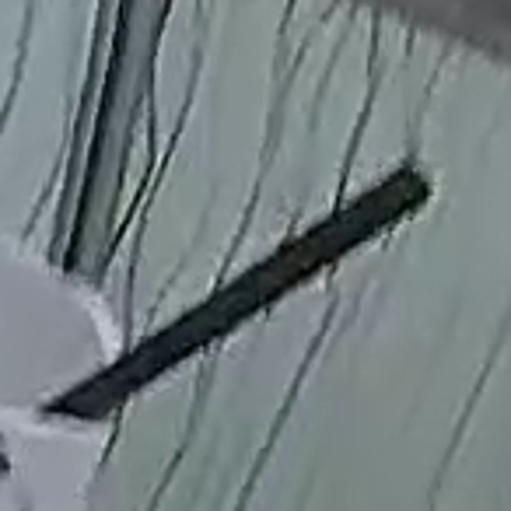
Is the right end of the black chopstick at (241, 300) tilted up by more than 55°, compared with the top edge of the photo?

No

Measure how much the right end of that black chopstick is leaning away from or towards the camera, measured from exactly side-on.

10° towards

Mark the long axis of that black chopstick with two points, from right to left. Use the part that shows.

(425, 176) and (54, 423)

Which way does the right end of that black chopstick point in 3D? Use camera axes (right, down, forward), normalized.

(0.83, -0.54, -0.16)

